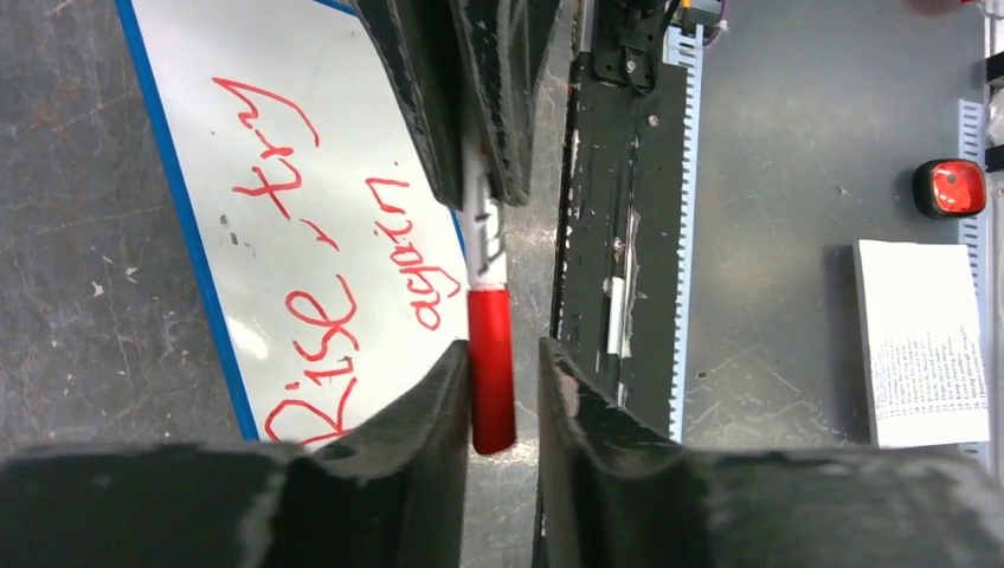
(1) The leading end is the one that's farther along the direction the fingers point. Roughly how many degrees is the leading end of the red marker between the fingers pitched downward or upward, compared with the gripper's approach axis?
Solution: Upward by 44 degrees
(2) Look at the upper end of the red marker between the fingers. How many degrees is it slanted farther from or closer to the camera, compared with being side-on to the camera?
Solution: Closer to the camera by 4 degrees
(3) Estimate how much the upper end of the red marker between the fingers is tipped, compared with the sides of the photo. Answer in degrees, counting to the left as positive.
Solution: 4
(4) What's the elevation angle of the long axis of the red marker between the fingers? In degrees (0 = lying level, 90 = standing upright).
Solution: 8 degrees
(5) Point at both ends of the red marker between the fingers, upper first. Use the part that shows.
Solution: (472, 106) and (498, 453)
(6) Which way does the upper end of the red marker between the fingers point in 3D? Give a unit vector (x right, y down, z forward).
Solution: x=-0.07, y=-0.99, z=-0.08
